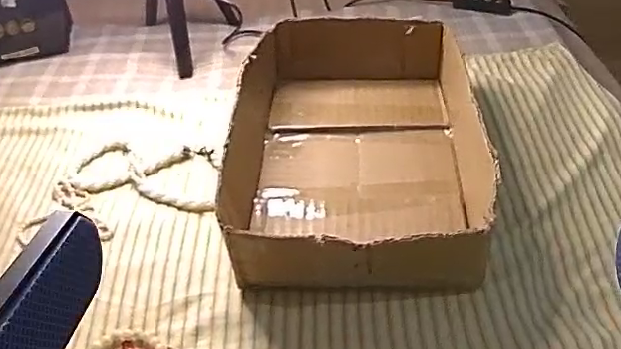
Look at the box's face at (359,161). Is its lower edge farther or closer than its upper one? Closer
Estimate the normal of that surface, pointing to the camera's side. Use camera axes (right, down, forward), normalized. (-0.06, -0.72, -0.69)
